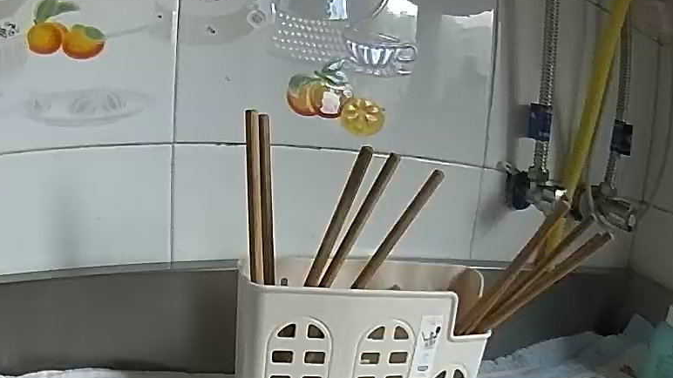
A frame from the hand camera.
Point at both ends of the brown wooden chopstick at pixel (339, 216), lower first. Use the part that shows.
(309, 286) and (369, 146)
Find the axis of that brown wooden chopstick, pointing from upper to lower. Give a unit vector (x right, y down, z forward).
[-0.36, 0.87, 0.34]
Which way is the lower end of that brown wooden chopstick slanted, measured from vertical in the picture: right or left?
Left
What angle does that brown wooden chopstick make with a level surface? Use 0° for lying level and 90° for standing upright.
70°
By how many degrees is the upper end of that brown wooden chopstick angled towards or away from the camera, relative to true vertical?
12° towards
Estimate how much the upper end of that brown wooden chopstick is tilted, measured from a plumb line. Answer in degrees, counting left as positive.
-16
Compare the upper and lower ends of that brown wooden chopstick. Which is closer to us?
Upper
